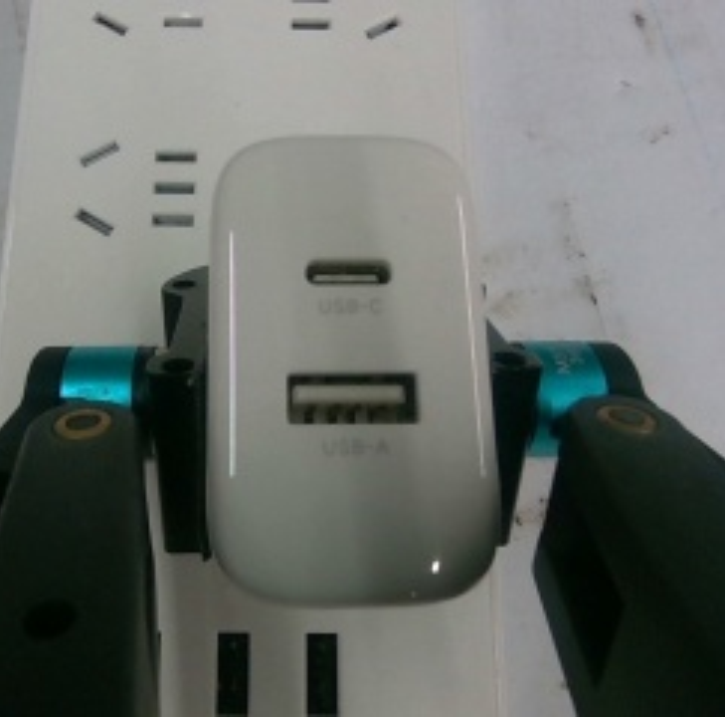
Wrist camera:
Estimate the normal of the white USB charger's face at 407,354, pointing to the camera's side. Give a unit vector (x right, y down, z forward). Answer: x=0.17, y=-0.22, z=-0.96
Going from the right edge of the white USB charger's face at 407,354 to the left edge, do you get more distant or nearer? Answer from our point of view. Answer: Nearer.
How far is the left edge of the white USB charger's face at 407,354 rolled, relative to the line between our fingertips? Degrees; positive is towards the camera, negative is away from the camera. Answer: 1
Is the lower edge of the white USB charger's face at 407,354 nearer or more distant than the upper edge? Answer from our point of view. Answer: Nearer.
